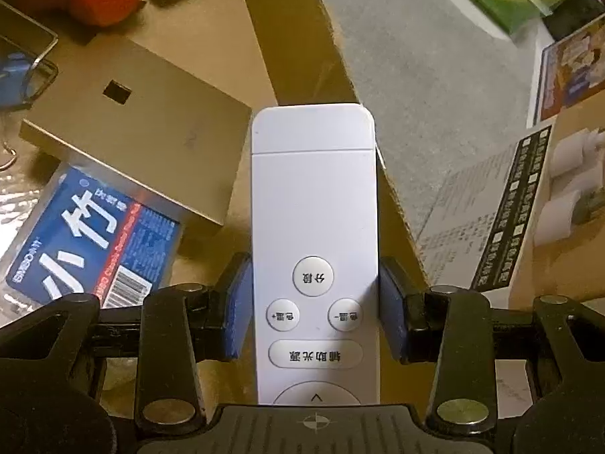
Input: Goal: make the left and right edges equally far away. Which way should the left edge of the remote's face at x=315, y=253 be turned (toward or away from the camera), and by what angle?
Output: turn it 4 degrees toward the camera
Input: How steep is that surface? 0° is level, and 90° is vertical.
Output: 37 degrees
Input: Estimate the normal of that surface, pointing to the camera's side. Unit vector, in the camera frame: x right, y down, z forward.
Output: x=-0.10, y=-0.03, z=-0.99
